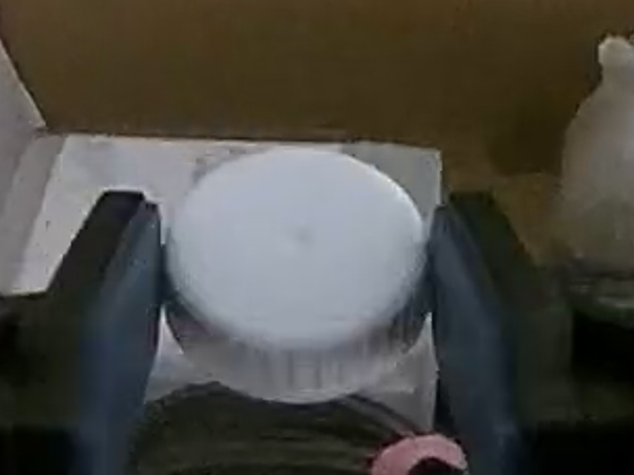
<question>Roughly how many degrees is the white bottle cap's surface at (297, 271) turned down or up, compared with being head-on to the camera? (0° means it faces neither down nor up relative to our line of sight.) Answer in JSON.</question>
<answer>{"direction": "up", "degrees": 26}</answer>
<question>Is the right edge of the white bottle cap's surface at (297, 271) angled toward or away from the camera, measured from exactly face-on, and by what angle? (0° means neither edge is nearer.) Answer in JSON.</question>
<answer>{"direction": "toward", "degrees": 1}</answer>
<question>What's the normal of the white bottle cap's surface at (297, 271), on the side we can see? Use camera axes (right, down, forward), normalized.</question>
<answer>x=-0.01, y=-0.46, z=-0.89</answer>
